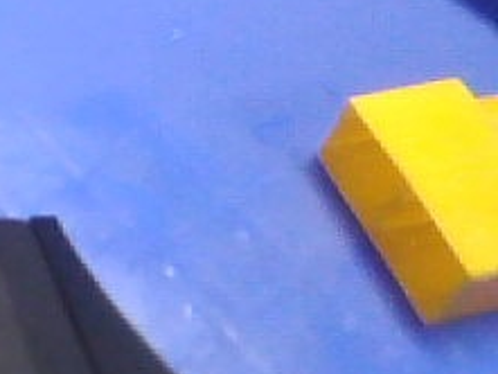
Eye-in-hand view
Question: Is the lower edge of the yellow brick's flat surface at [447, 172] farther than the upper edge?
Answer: no

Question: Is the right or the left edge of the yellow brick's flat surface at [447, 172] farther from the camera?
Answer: the right edge

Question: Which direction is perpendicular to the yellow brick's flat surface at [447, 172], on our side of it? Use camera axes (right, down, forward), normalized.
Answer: [0.23, -0.53, -0.82]

